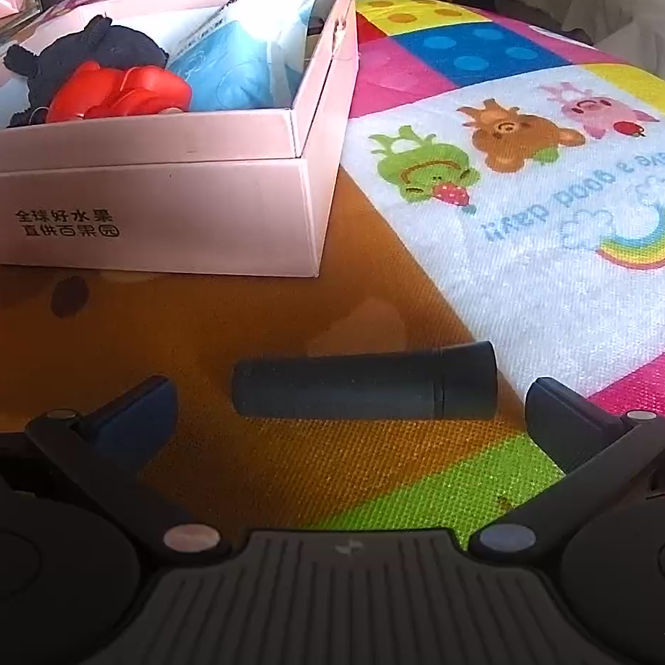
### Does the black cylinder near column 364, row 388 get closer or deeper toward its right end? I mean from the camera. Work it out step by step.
Ends: right column 496, row 379; left column 232, row 392
Axis, left to right (right, down, forward): [0.97, -0.06, -0.25]
Result: closer

